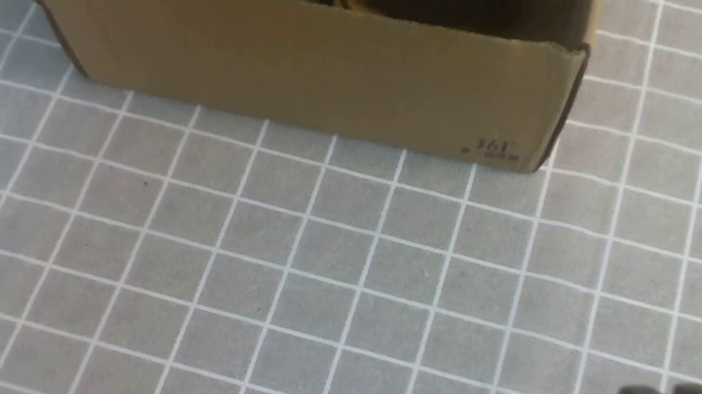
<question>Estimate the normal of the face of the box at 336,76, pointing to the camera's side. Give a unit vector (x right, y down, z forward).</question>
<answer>x=-0.25, y=0.88, z=-0.41</answer>
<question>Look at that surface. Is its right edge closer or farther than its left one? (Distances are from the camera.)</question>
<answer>closer</answer>
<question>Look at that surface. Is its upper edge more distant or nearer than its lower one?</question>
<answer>nearer</answer>
